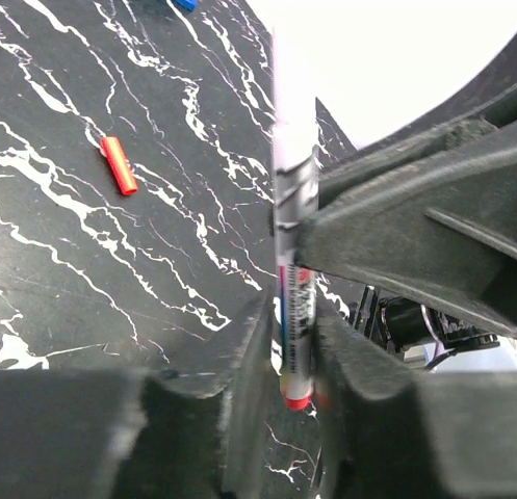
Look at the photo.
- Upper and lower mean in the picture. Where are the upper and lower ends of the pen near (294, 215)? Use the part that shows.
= (291, 6) and (297, 409)
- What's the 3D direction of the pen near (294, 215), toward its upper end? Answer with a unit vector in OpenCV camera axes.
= [-0.06, -0.86, -0.51]
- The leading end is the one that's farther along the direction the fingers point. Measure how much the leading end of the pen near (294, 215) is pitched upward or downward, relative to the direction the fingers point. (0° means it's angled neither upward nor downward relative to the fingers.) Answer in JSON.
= {"direction": "up", "degrees": 71}
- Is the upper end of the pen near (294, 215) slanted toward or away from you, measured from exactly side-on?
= toward
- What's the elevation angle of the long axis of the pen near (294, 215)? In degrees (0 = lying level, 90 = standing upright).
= 36 deg
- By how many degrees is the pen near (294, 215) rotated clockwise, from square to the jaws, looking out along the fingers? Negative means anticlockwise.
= -1
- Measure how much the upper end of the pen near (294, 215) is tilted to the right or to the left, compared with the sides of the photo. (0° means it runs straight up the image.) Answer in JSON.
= {"direction": "left", "degrees": 1}
